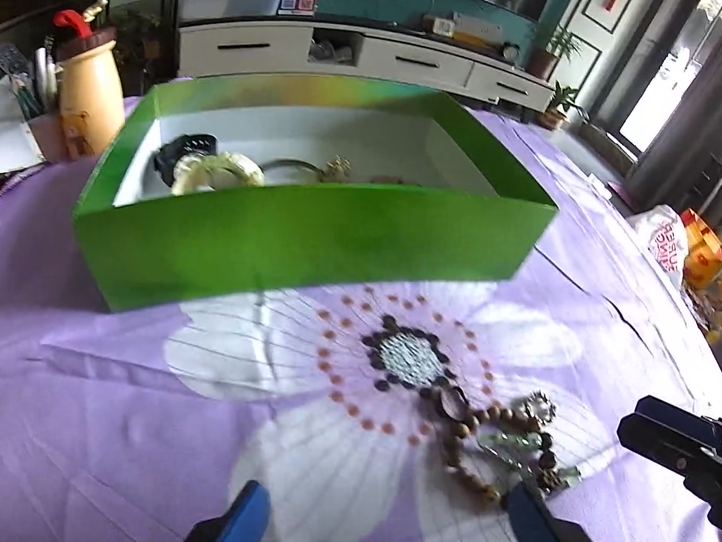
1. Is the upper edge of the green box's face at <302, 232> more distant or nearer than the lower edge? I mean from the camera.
Nearer
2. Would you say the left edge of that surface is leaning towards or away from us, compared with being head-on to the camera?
Towards
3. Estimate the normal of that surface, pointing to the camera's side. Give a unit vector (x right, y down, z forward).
[0.23, 0.73, -0.65]
